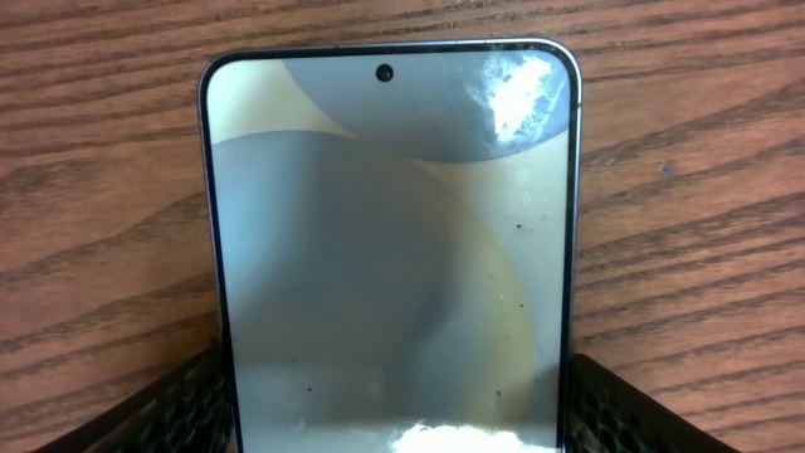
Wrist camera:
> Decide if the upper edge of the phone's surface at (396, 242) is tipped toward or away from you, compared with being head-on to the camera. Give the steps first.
Normal (right, down, forward): [-0.03, 0.15, -0.99]
Result: toward me
